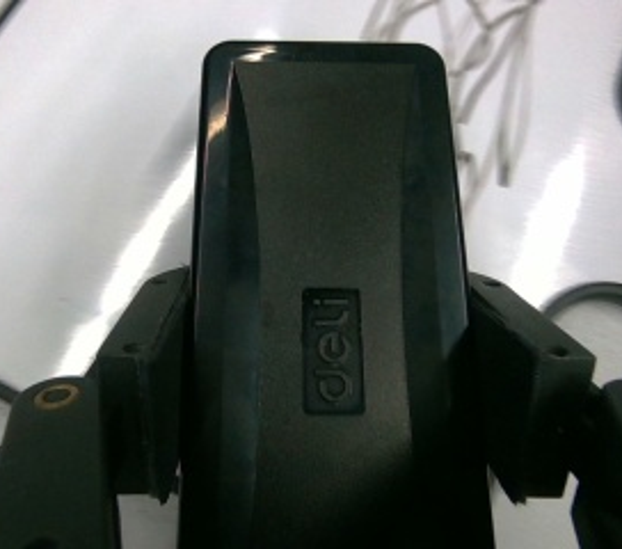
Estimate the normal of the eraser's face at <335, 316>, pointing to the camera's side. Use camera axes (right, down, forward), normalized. (0.10, -0.26, -0.96)
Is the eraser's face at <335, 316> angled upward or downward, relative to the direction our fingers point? Up.
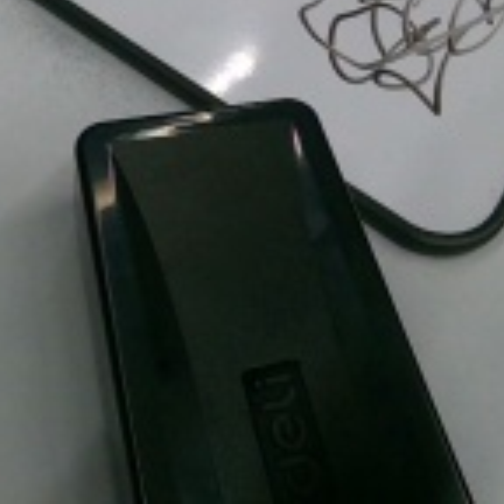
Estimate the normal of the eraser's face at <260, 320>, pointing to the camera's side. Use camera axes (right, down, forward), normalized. (0.15, -0.44, -0.88)
